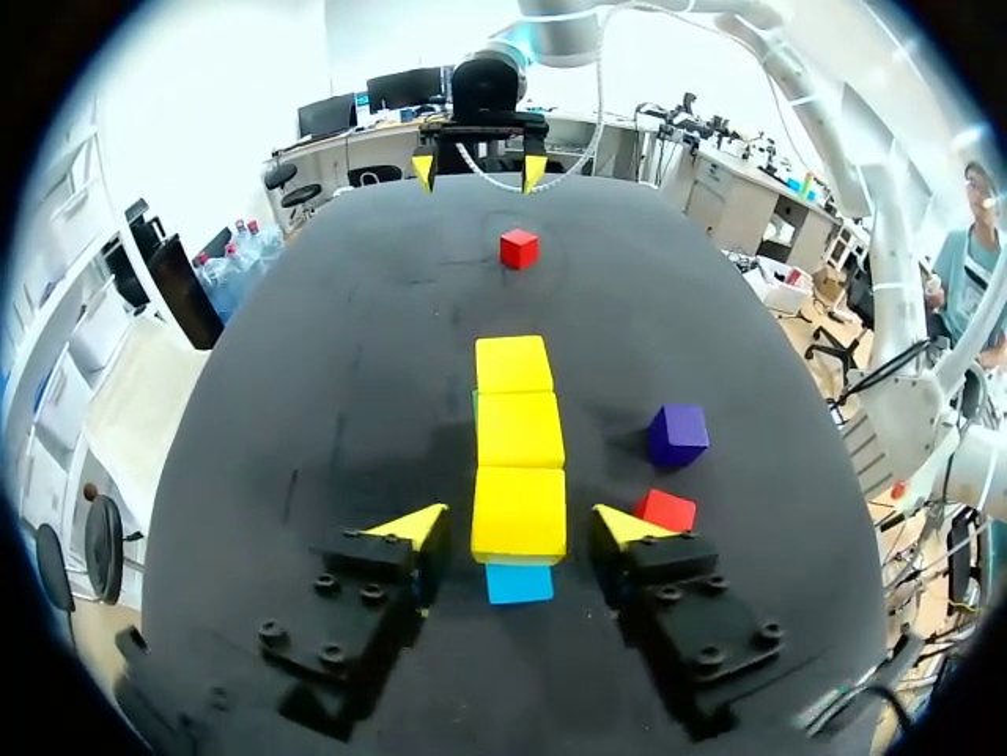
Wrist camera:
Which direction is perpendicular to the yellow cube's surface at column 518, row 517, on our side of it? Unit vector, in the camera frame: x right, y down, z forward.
[-0.01, -0.60, -0.80]

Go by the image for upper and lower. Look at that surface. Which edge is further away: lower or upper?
The upper edge

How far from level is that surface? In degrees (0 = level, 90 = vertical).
2°

